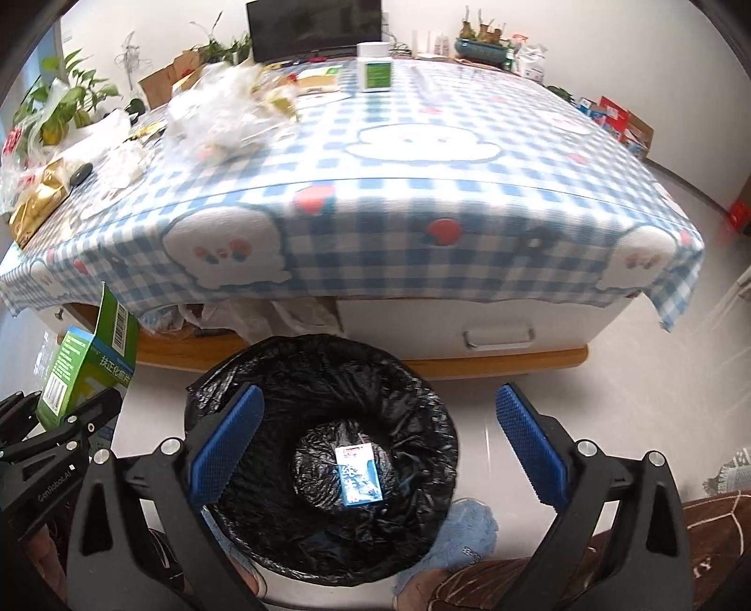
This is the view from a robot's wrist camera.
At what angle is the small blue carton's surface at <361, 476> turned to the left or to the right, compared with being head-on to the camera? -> 3 degrees left
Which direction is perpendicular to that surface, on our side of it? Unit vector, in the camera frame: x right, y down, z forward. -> [0.00, -0.60, -0.80]
